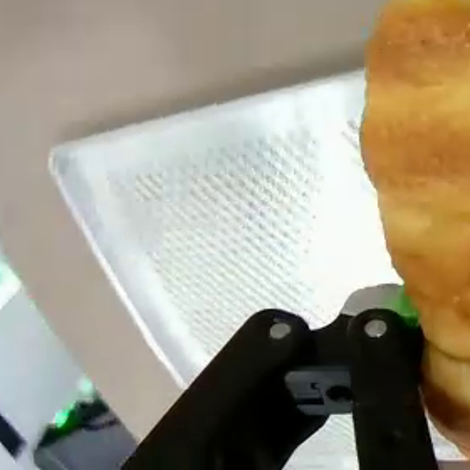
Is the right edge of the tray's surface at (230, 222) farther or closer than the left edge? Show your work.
Normal (right, down, forward): x=-0.33, y=0.58, z=-0.75
Result: Closer
